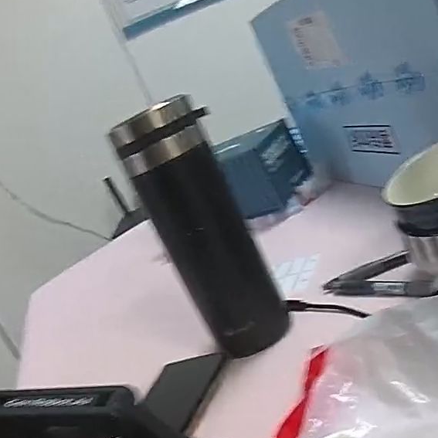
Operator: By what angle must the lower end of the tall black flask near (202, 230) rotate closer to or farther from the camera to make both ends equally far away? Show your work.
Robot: Ends: lower (261, 350); upper (145, 109)
Axis, upper to lower (right, down, forward): (0.42, 0.89, 0.17)
Result: Turn it 11° closer to the camera
